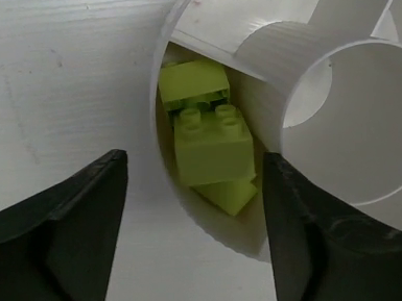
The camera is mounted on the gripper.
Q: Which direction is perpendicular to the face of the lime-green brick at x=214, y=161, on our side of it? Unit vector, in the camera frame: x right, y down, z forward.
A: x=0.02, y=0.41, z=-0.91
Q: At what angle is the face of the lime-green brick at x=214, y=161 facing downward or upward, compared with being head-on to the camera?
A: 26 degrees down
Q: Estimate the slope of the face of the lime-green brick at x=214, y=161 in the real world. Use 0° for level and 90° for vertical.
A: 6 degrees
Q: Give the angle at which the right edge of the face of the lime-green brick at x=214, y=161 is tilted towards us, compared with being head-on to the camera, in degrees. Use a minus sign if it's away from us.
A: -3
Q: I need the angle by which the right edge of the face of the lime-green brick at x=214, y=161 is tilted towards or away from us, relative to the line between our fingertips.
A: 3 degrees away
